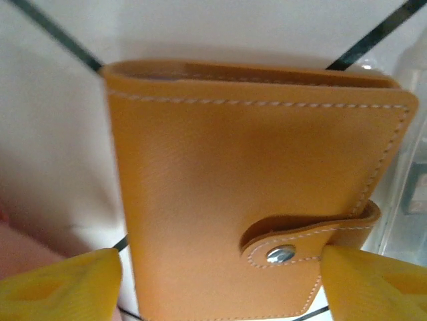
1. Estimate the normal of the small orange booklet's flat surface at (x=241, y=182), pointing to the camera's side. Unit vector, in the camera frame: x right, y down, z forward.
x=0.04, y=0.54, z=-0.84
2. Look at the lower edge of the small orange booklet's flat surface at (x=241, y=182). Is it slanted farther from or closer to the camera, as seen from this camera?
Farther
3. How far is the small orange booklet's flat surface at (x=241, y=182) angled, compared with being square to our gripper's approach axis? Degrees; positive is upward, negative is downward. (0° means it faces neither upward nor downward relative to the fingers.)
-7
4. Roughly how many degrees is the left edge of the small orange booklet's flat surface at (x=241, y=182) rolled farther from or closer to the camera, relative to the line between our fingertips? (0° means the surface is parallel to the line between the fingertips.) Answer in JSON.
{"direction": "closer", "degrees": 2}
